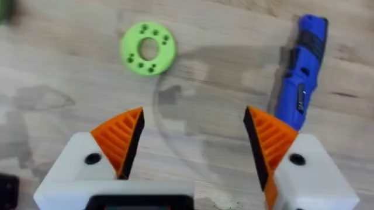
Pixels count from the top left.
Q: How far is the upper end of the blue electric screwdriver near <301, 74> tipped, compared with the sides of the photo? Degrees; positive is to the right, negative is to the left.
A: 17
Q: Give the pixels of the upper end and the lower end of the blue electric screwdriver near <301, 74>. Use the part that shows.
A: <319, 15> and <285, 127>
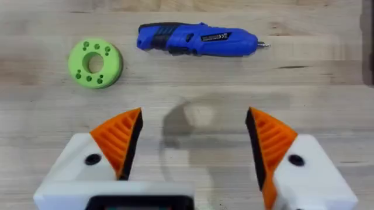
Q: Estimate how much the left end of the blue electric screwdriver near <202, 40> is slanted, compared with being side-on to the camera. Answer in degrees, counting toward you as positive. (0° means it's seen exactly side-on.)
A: 0
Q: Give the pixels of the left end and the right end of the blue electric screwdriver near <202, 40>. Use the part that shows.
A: <137, 35> and <269, 45>
